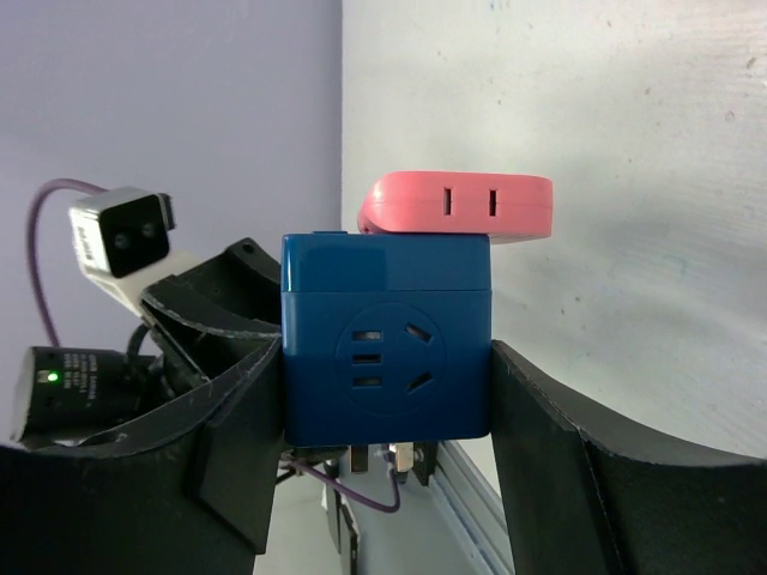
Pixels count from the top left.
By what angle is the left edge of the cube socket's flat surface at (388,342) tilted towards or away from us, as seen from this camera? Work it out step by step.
Normal (right, down, forward): [0.09, 0.06, -0.99]
Result: 6° towards us
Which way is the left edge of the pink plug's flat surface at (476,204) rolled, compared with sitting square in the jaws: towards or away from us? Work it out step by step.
Normal (right, down, forward): [0.15, 0.07, -0.99]
Line between the fingertips: [1.00, 0.00, -0.02]
Result: towards us
